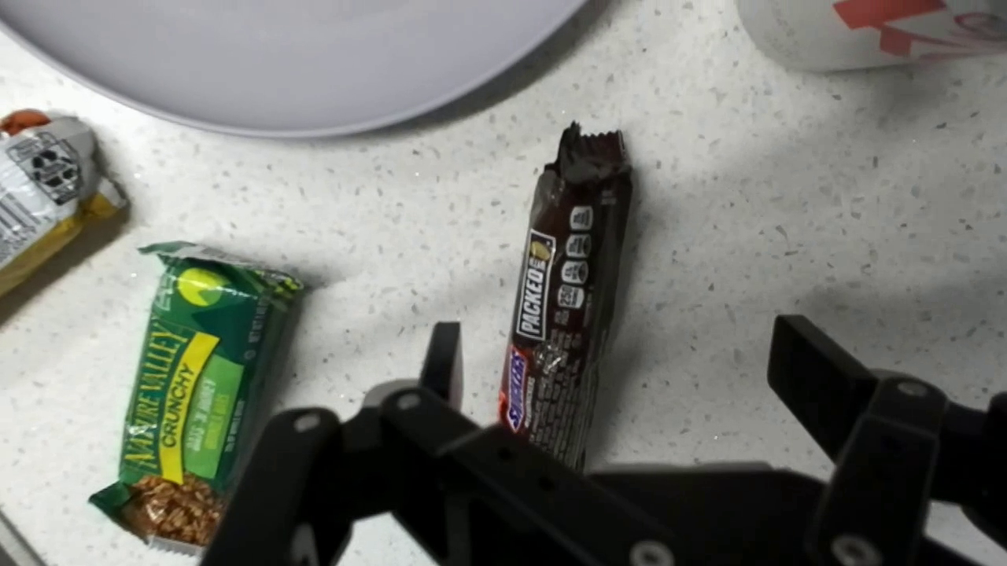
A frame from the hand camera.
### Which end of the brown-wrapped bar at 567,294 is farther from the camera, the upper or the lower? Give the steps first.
Ends: lower 534,461; upper 599,127
Axis, upper to lower (right, down, forward): (-0.15, 0.95, 0.28)
Result: the lower end

